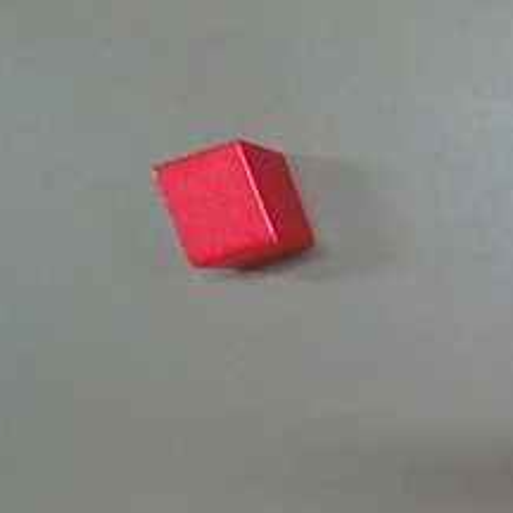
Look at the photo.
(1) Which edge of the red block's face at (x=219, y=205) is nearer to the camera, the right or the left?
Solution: Right.
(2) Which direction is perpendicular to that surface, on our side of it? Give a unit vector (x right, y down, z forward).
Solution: (-0.44, 0.05, -0.90)
